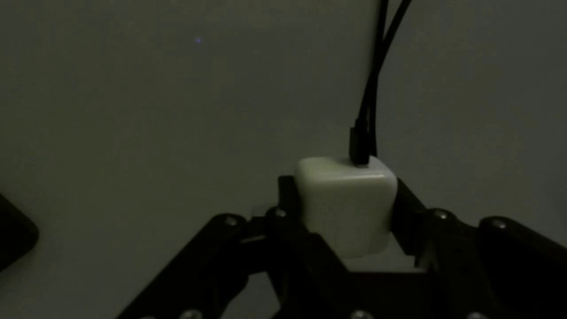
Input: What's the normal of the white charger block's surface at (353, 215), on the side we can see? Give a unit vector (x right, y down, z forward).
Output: x=0.10, y=0.33, z=-0.94
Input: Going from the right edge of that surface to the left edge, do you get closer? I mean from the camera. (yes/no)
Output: yes
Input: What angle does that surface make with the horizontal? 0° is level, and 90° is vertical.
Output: 1°
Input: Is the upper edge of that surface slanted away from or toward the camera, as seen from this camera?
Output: toward
